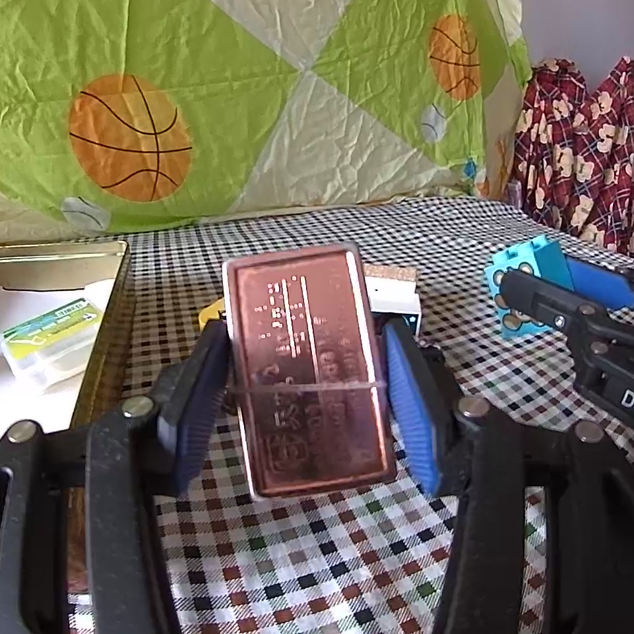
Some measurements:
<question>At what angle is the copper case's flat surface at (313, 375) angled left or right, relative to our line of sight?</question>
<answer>1° right</answer>
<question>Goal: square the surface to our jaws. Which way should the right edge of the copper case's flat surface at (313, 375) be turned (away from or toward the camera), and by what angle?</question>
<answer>turn it 1° away from the camera</answer>
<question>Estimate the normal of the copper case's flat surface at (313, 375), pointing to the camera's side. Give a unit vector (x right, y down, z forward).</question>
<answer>[0.02, -0.16, -0.99]</answer>
